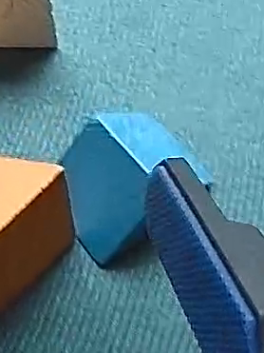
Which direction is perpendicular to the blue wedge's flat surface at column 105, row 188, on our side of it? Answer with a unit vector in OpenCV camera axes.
(-0.54, 0.05, -0.84)
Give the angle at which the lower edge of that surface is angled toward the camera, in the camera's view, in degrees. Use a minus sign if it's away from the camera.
-4
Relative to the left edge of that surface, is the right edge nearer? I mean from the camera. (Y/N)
Y
